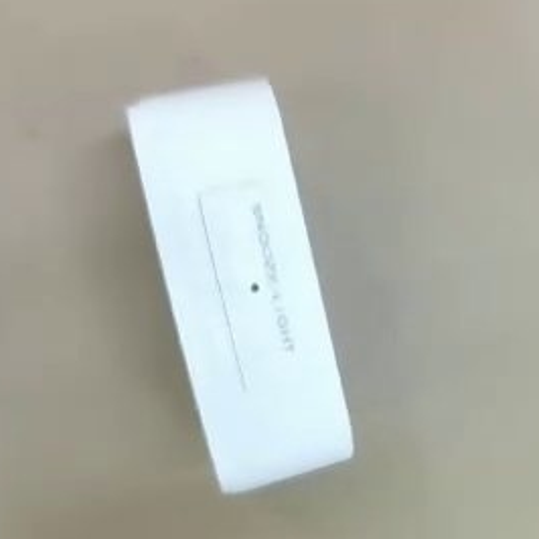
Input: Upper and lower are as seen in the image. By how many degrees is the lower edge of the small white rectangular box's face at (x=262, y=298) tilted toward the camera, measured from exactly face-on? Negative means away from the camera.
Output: -2
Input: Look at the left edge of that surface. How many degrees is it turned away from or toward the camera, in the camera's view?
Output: Toward by 3°.
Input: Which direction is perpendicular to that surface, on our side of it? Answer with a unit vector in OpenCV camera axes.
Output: (0.06, 0.00, -1.00)
